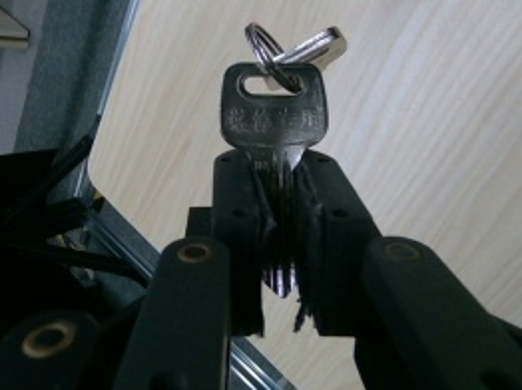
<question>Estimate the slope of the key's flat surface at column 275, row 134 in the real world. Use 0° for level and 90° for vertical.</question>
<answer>32 degrees</answer>
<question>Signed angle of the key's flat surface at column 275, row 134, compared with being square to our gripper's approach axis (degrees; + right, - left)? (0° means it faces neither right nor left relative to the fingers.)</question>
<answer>-2</answer>
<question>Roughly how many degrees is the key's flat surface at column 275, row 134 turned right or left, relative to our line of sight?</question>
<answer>right by 3 degrees</answer>
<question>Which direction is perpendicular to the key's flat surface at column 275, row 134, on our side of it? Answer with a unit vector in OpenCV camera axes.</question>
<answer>(0.02, 0.07, -1.00)</answer>
